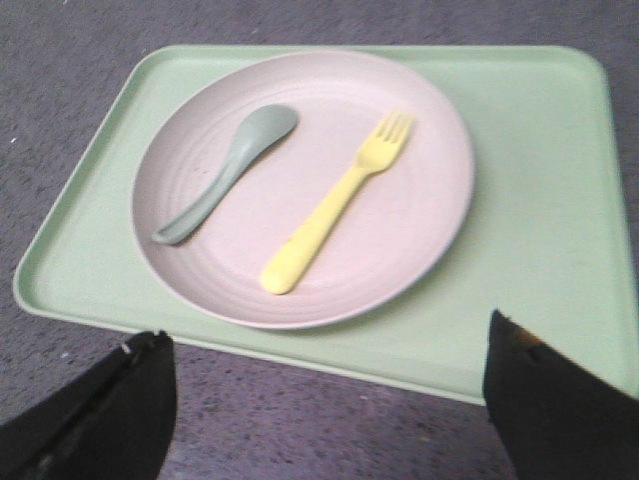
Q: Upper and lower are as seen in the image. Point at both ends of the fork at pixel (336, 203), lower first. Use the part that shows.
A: (267, 291) and (407, 112)
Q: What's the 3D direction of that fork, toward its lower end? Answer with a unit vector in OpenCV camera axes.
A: [-0.57, 0.74, -0.36]
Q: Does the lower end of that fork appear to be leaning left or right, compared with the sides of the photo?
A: Left
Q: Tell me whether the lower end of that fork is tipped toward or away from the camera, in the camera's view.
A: Toward
